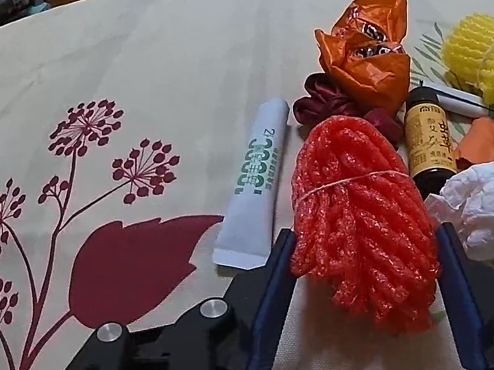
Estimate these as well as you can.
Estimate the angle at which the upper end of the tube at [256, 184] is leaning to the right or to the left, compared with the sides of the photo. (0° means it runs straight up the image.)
14° right
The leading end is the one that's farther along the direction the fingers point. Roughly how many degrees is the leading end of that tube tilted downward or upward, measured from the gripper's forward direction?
36° up
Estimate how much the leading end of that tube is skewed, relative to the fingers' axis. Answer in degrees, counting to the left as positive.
-3
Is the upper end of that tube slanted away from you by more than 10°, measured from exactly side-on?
yep
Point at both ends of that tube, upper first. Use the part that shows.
[279, 97] and [237, 272]
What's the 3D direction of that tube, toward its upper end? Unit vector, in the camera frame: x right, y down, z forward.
[0.22, -0.84, 0.49]
